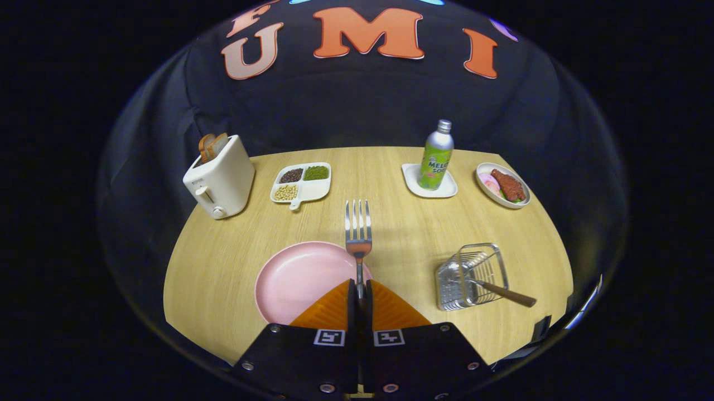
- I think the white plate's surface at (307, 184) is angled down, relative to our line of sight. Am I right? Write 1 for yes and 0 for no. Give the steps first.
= Normal (right, down, forward): [-0.04, -0.66, -0.75]
Result: 0
